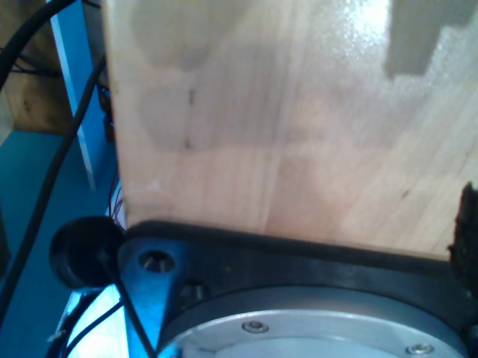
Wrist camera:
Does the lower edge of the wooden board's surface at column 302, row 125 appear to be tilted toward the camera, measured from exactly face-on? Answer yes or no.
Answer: no
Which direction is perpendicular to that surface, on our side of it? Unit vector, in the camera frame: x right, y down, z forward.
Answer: x=-0.08, y=0.68, z=-0.73
